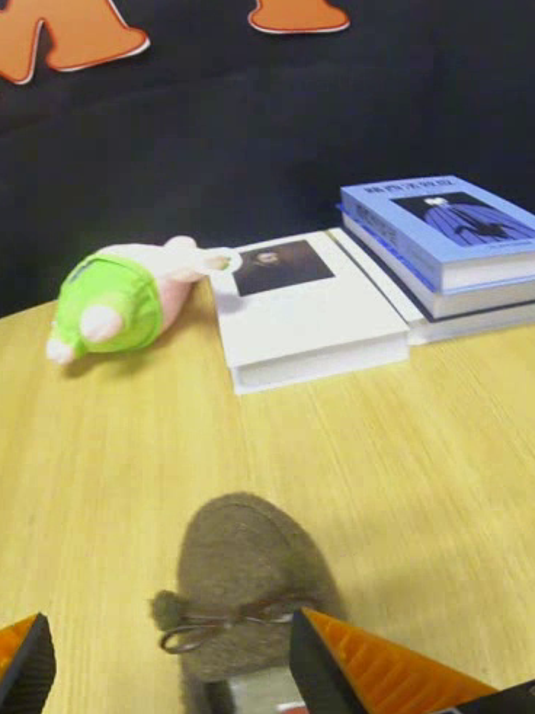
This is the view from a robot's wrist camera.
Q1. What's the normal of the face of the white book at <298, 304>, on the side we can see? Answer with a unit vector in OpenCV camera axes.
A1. [-0.19, -0.77, -0.61]

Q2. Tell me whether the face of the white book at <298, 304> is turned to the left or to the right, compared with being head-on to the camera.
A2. To the left.

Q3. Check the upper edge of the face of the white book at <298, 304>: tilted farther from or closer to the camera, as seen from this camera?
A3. Farther from the camera.

